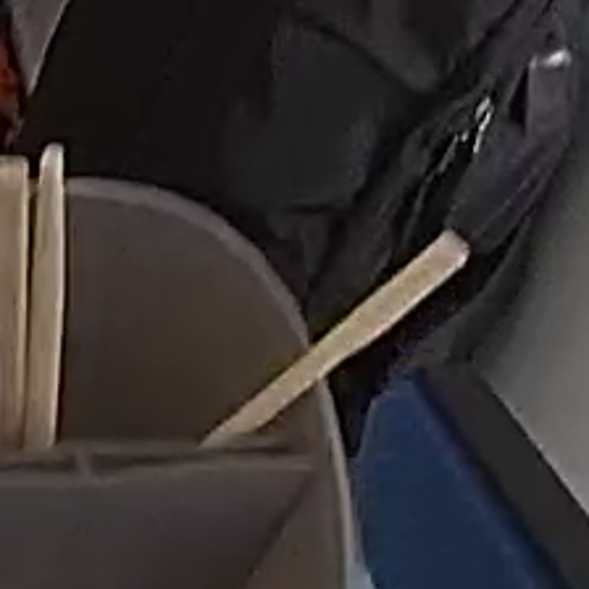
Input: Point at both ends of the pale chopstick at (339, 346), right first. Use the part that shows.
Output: (463, 242) and (212, 446)
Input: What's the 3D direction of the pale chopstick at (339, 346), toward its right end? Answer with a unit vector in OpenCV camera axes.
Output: [0.75, -0.61, -0.26]
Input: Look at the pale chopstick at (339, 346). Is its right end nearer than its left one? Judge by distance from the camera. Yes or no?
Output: Yes
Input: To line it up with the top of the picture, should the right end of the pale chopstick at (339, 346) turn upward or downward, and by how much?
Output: Turn it 39 degrees downward
